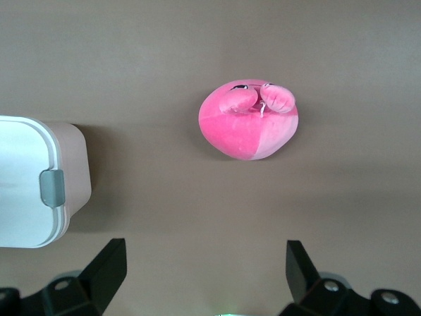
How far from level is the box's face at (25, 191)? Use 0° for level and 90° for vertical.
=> 1 degree
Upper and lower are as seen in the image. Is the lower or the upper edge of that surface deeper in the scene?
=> Lower
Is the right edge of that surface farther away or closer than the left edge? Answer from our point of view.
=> Closer
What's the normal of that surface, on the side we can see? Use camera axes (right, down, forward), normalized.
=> x=-0.09, y=0.20, z=-0.98
